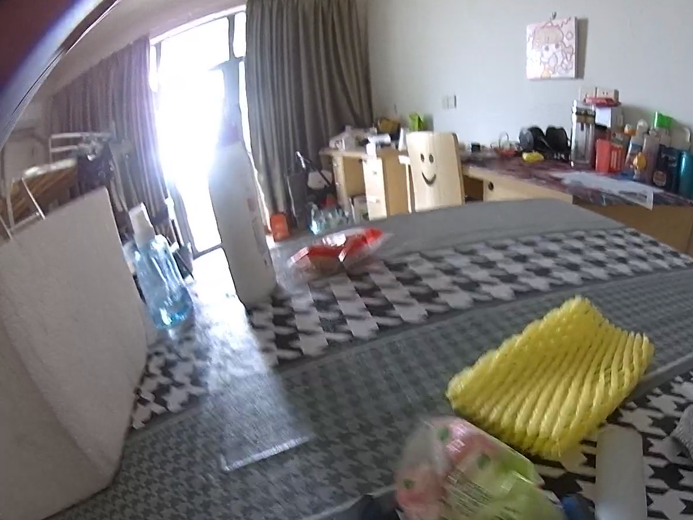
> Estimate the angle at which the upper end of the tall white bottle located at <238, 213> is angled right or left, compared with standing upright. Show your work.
Ends: upper <228, 123>; lower <258, 303>
Axis, lower to upper (right, down, forward): x=-0.16, y=-0.96, z=-0.23
Up: x=-0.18, y=-0.92, z=-0.34
Result: 3° right.
